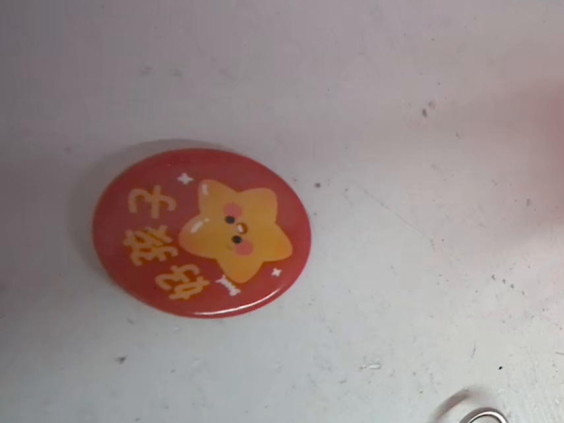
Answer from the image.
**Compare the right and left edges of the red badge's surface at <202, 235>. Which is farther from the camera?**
right

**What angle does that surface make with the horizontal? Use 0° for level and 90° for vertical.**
3 deg

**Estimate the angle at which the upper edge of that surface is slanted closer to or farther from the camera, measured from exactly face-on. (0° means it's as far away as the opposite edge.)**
5 deg farther

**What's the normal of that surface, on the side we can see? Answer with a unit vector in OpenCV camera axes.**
[0.25, -0.12, -0.96]

